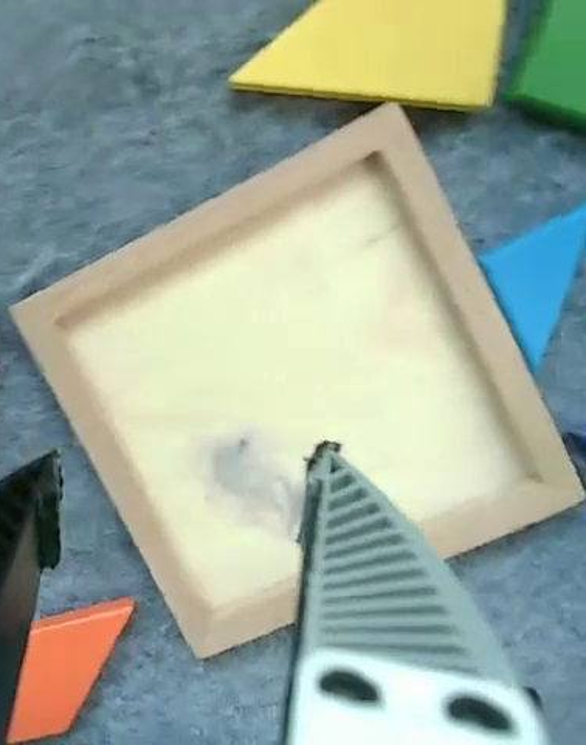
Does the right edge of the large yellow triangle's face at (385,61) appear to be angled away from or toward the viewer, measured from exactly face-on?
away from the viewer
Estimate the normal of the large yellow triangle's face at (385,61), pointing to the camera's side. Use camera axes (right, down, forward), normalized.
x=0.18, y=0.12, z=-0.98
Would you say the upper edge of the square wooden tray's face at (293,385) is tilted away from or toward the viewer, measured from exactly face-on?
toward the viewer
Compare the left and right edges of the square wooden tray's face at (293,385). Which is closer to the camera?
the left edge
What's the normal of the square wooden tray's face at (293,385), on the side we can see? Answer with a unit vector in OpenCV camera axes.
x=0.18, y=0.14, z=-0.97
